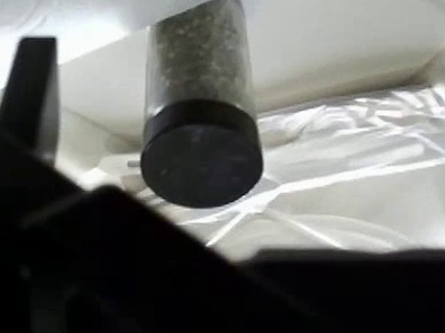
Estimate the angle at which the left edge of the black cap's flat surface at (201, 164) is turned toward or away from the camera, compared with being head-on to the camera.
toward by 1°
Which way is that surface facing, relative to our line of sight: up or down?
down
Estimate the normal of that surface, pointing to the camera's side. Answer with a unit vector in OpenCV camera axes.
x=0.04, y=0.69, z=-0.72
